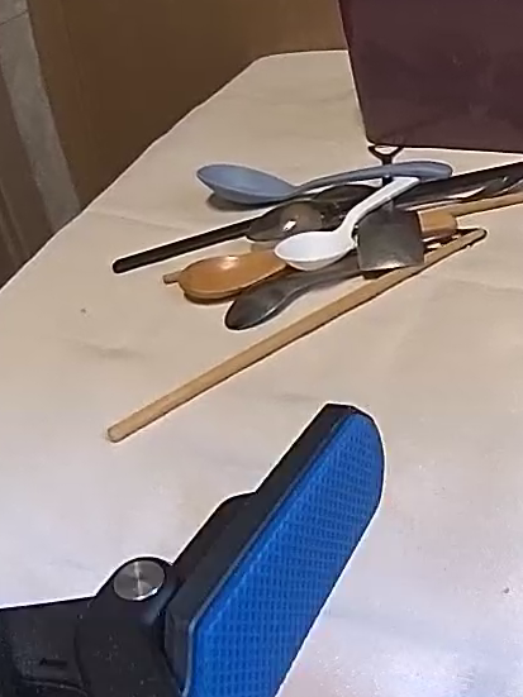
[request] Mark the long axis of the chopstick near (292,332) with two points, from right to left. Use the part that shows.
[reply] (483,229) and (106,436)
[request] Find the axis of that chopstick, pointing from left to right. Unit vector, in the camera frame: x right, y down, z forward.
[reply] x=0.87, y=-0.47, z=0.15
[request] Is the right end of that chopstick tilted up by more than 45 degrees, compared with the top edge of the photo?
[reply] No.
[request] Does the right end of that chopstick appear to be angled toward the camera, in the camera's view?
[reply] No.
